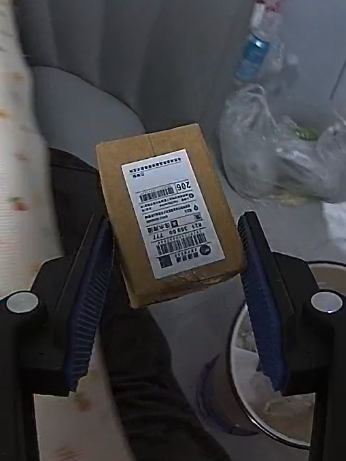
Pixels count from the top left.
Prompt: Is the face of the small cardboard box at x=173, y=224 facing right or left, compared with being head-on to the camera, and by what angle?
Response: right by 4 degrees

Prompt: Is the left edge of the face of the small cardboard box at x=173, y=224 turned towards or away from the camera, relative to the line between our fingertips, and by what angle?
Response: towards the camera by 3 degrees

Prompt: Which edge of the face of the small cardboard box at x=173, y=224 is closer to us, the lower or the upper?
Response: the lower edge

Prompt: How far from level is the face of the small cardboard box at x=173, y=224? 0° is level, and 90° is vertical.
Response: 14 degrees

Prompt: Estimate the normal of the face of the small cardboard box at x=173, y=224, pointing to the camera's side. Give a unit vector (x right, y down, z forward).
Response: x=0.07, y=-0.22, z=-0.97

